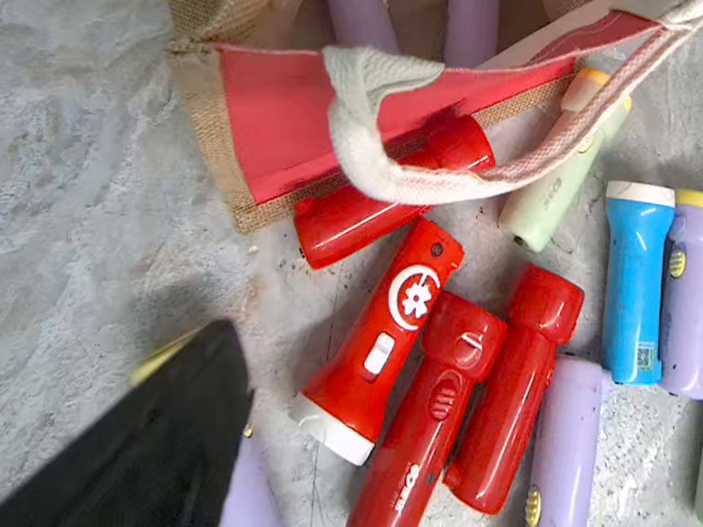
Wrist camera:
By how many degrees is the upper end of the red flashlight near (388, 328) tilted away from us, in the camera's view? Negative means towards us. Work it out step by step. Ends: upper (442, 229); lower (324, 445)
Axis, lower to upper (right, down, forward): [0.53, -0.83, 0.16]
Result: 7
